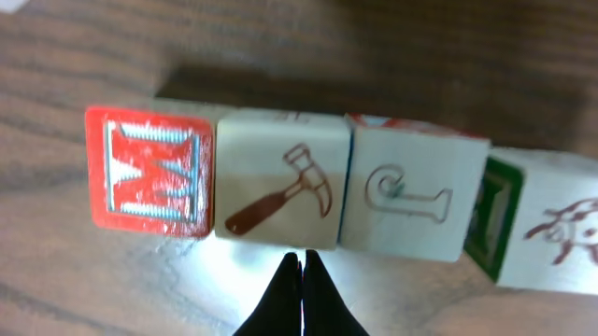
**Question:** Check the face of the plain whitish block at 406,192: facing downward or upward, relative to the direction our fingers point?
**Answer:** Up.

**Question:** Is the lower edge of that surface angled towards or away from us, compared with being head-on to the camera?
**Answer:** Away.

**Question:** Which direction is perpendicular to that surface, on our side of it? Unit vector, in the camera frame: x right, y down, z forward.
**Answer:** [-0.07, 0.26, -0.96]

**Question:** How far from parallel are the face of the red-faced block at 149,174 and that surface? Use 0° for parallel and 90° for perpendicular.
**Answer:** 2°.

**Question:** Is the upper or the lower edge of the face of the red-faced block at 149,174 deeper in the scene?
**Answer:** Lower.

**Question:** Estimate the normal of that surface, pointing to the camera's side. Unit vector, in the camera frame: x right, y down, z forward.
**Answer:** [-0.04, 0.27, -0.96]

